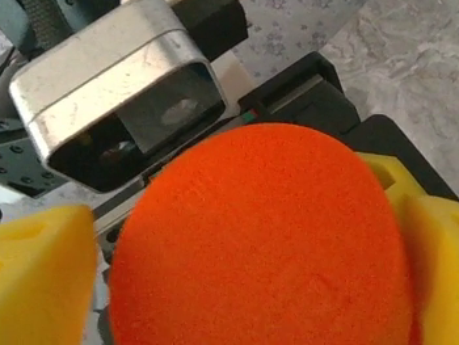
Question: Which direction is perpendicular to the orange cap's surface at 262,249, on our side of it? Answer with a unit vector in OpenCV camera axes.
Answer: x=-0.28, y=-0.36, z=-0.89

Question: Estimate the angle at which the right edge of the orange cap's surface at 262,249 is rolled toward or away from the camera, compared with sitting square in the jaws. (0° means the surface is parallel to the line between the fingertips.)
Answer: toward the camera by 14°

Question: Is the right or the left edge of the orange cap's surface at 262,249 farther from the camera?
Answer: the left edge

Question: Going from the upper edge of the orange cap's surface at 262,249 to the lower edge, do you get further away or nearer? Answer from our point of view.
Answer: nearer

